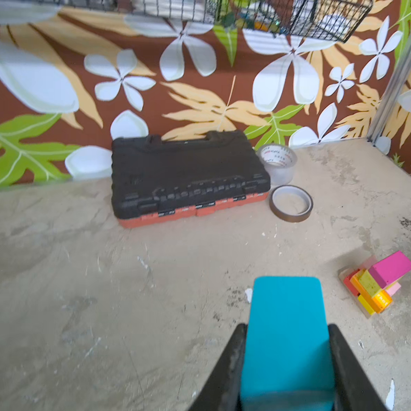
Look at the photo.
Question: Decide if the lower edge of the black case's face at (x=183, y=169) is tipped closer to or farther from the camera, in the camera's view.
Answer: Closer

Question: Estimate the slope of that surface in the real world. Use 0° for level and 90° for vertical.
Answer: 1°

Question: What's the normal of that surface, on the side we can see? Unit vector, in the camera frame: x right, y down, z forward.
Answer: [-0.05, -0.72, -0.70]

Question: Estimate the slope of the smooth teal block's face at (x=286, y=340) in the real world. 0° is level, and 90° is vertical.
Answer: 14°

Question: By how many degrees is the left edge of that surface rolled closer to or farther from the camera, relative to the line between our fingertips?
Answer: Closer by 1°

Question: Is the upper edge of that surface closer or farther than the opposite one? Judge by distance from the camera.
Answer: Farther

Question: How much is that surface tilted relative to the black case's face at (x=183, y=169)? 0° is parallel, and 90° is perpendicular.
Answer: 13°

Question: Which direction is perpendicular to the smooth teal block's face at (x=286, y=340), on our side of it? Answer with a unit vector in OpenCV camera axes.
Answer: [-0.16, -0.83, -0.53]

